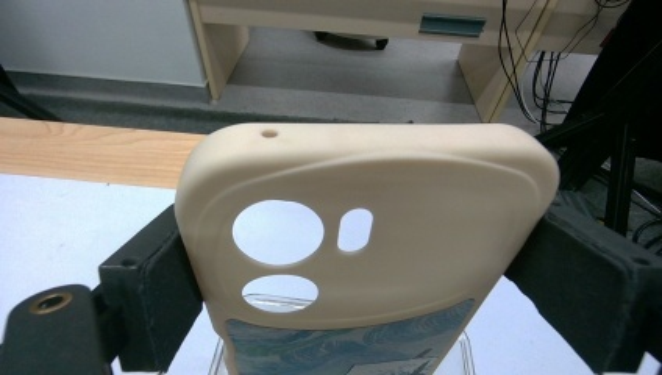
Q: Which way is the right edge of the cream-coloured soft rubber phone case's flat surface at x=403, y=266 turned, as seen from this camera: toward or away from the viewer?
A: away
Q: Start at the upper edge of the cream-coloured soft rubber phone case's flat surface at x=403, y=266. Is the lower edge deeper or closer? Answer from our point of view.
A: deeper
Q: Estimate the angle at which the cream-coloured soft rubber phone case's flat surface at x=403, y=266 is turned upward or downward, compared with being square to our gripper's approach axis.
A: down by 14 degrees
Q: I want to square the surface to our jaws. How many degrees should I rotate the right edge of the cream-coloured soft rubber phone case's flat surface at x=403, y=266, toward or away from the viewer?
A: turn it toward the viewer by 5 degrees
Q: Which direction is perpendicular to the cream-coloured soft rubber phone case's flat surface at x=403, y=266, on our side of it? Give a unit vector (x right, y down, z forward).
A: [0.10, 0.53, -0.84]
